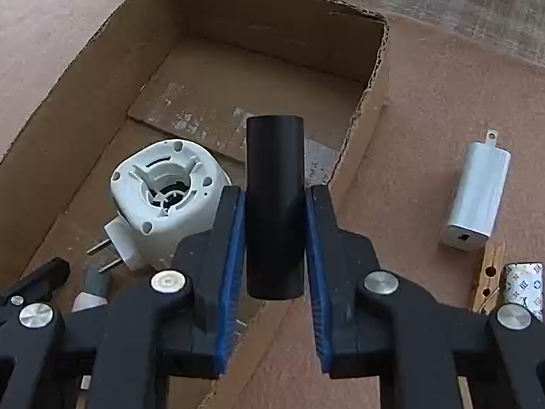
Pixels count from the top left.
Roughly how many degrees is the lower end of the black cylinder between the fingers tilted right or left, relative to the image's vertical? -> 0°.
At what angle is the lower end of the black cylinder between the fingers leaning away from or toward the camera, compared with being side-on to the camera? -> Away by 3°.
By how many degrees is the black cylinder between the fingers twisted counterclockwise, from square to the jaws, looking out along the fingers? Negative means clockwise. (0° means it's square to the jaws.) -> 0
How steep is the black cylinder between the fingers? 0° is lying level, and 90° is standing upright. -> 23°.
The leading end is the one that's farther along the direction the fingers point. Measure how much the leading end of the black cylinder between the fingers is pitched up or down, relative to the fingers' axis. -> Up by 62°.
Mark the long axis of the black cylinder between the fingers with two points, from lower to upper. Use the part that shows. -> [274, 300] and [274, 115]
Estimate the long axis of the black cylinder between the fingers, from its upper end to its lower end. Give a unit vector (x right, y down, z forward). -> x=0.00, y=1.00, z=0.04
